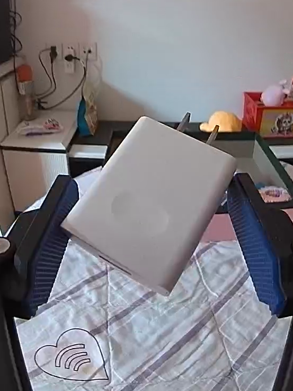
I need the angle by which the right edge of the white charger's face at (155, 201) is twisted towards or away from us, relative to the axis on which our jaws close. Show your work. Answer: Normal (right, down, forward): [-0.01, -0.37, -0.93]
Line between the fingertips: [1.00, 0.00, 0.00]
Result: 1° towards
